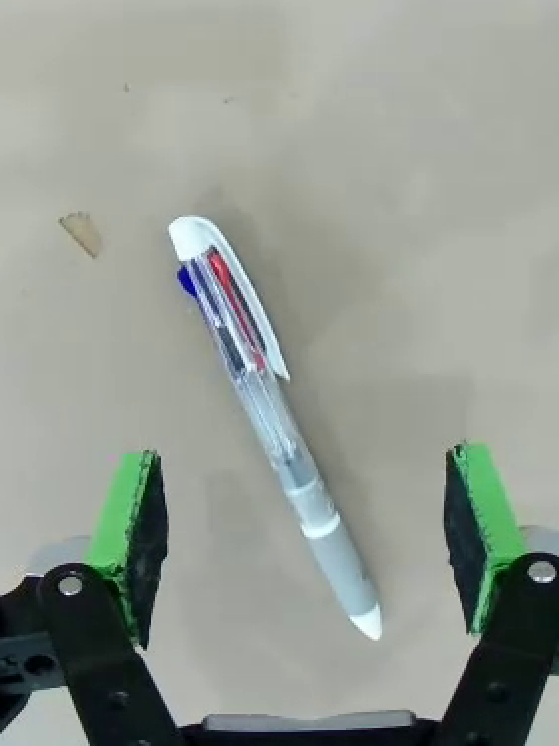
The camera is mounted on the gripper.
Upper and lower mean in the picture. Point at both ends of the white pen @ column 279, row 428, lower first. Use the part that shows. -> column 373, row 641 and column 188, row 214
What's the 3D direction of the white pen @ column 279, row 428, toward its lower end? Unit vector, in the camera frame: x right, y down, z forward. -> (0.35, 0.84, 0.41)
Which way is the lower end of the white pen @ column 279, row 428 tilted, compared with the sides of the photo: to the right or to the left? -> right
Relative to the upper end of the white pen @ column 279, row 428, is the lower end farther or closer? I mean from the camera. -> farther
